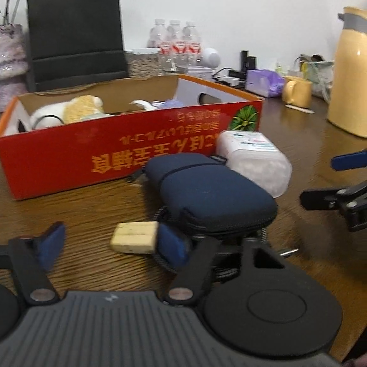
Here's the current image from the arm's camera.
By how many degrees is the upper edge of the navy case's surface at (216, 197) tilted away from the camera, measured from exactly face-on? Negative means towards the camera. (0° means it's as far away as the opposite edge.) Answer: 60
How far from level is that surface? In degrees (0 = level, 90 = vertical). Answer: 6°
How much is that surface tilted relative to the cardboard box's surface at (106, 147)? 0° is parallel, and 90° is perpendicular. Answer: 80°
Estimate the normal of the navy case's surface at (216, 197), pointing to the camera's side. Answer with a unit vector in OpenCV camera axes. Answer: [0.04, -0.89, -0.46]
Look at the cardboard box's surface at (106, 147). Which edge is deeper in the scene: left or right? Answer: The right edge
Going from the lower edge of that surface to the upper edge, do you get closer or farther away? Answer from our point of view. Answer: Closer
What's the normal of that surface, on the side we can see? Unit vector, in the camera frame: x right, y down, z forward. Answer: [0.51, 0.55, -0.66]
